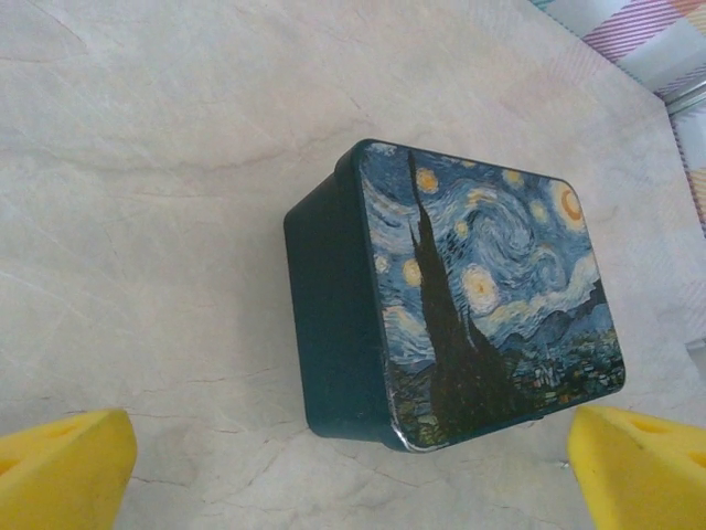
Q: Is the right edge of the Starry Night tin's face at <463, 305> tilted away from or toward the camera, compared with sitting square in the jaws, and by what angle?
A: Away by 32 degrees
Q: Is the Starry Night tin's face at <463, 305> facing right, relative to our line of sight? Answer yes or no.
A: Yes
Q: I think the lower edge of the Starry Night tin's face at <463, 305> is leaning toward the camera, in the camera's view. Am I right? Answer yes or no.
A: Yes
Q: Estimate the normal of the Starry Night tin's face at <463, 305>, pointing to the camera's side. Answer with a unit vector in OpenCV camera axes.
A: [0.54, -0.27, -0.80]
